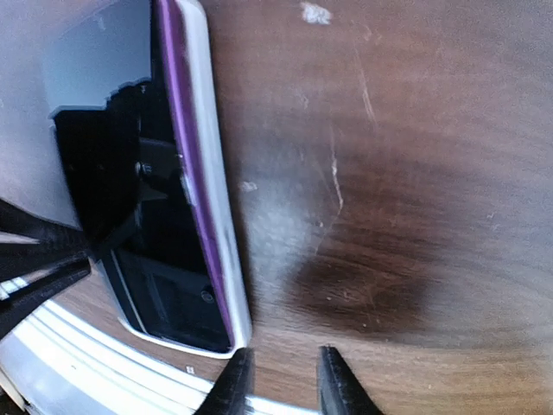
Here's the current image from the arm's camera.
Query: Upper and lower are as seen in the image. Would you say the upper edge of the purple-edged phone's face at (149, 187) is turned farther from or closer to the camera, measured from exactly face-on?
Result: closer to the camera
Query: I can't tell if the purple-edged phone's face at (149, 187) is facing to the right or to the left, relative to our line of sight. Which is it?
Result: to the left
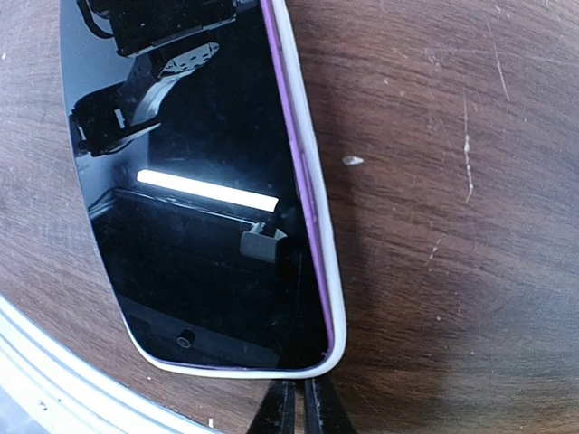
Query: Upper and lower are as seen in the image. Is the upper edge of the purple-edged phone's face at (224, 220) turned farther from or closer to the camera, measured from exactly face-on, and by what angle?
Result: closer to the camera by 8 deg
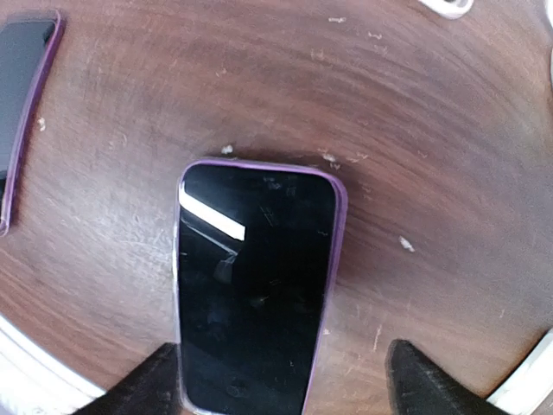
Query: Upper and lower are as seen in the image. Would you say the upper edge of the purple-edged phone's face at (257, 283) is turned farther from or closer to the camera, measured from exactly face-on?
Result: closer to the camera
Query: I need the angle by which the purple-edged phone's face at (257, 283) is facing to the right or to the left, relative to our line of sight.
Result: to the left by 4 deg
